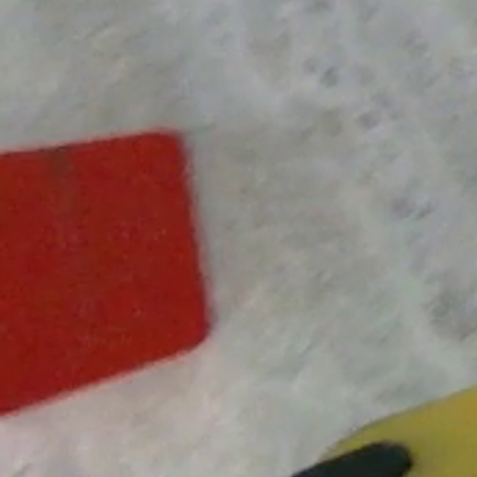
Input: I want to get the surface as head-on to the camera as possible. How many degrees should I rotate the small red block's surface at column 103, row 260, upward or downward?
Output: Turn it 6 deg down
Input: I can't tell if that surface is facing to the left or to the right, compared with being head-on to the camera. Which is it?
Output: Right
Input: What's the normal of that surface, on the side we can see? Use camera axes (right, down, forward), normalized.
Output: x=0.66, y=-0.10, z=-0.75
